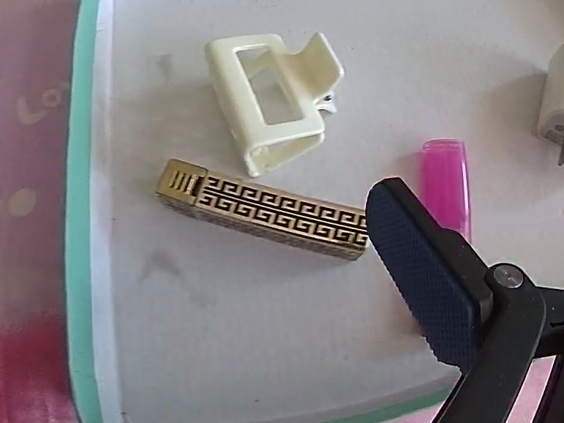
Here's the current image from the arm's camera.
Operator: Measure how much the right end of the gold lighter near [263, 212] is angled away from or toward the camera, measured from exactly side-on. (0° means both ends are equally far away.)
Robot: 5 degrees toward the camera.
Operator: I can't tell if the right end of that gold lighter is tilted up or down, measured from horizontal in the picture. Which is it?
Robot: Down.
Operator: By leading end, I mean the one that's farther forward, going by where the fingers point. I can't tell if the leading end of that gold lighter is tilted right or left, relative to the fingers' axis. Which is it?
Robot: Left.
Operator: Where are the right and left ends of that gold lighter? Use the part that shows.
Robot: [368, 237] and [158, 181]
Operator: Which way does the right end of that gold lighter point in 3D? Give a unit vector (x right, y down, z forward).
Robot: [0.96, 0.27, -0.04]
